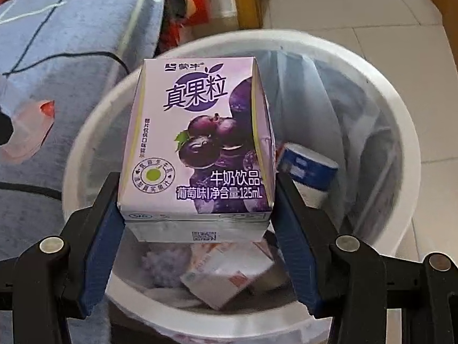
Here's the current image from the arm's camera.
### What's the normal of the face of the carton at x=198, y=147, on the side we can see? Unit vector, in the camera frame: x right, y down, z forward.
[0.03, -0.45, -0.90]

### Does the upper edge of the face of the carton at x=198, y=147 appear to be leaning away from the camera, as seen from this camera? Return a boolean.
True

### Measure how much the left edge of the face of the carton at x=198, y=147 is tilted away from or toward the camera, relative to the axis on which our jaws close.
Away from the camera by 4°

